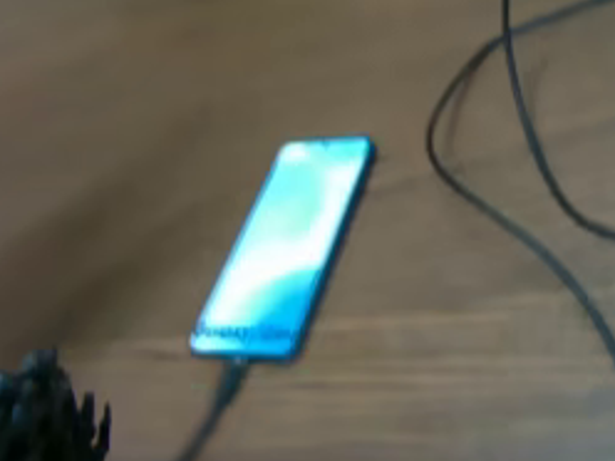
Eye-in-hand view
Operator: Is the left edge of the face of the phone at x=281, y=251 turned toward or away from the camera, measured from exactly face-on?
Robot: away from the camera
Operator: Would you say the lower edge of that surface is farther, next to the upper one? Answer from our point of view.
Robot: no
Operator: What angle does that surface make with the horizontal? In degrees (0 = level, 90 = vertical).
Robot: 1°
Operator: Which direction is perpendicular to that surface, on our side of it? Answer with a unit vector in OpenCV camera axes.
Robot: x=-0.50, y=-0.56, z=-0.66
